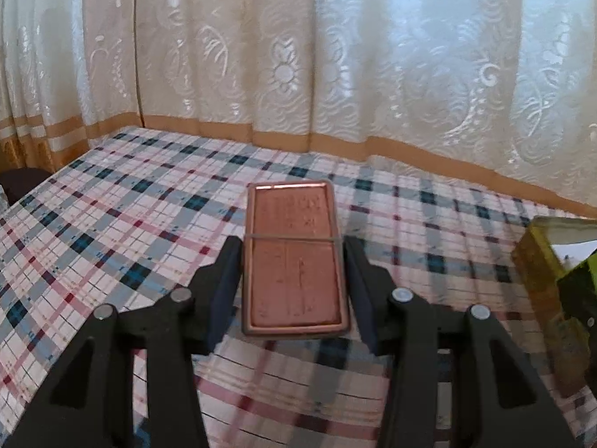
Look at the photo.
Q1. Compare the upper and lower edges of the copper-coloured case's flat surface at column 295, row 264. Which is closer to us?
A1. The lower edge

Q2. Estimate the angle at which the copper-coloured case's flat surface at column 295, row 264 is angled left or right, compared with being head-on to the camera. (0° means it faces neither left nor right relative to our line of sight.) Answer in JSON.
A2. {"direction": "left", "degrees": 3}

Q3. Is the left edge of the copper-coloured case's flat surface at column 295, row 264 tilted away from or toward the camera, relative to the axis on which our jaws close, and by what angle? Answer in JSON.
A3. {"direction": "away", "degrees": 4}

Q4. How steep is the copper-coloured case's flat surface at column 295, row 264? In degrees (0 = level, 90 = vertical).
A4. 17°

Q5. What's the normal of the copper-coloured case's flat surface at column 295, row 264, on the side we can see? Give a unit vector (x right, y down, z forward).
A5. x=-0.03, y=-0.53, z=-0.85

